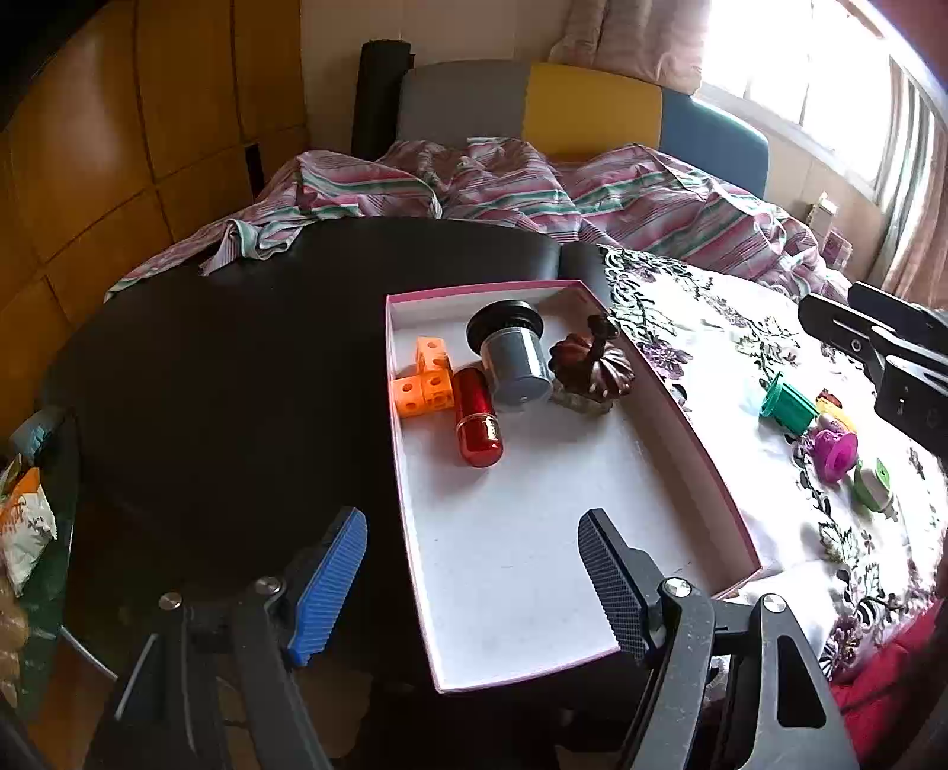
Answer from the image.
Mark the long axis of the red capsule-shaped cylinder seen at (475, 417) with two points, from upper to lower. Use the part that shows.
(467, 367) and (483, 467)
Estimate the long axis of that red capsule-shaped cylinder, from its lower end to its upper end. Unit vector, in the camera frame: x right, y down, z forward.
x=-0.13, y=-0.75, z=0.65
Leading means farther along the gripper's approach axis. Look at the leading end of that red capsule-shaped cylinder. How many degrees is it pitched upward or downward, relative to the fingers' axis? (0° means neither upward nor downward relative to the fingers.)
upward by 38°
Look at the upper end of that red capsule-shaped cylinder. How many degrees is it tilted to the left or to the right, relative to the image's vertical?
to the left by 9°
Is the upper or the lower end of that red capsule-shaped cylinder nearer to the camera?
the lower end
